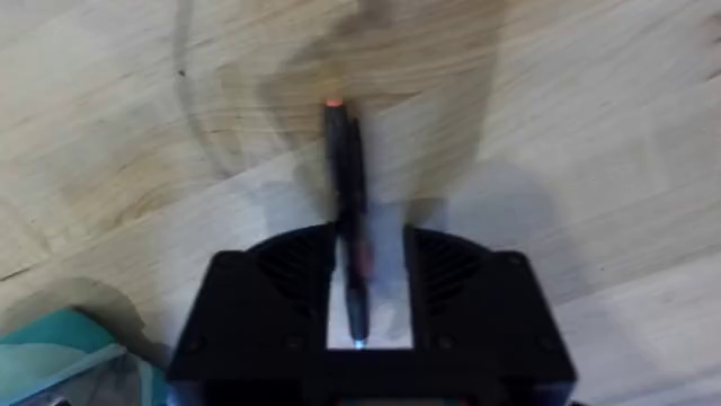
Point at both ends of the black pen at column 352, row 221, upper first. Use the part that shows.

column 341, row 98 and column 363, row 348

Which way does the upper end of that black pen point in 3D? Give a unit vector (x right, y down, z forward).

(-0.07, -0.91, -0.41)

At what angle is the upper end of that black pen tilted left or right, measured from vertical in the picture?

5 deg left

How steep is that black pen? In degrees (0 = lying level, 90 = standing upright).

0 deg

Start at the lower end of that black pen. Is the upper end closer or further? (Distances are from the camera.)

closer

